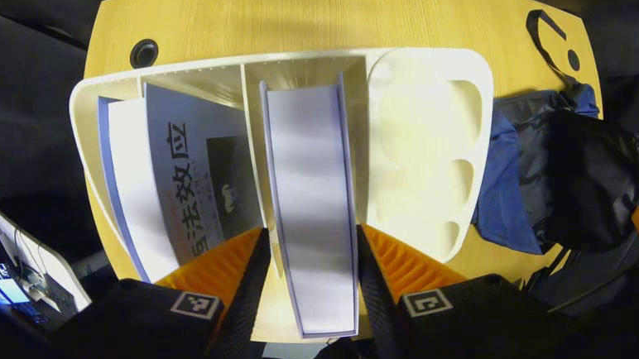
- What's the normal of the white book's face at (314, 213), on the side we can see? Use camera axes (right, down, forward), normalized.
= [0.04, 0.20, -0.98]
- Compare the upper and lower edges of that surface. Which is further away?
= Lower
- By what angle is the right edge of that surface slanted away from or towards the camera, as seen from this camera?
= 1° away
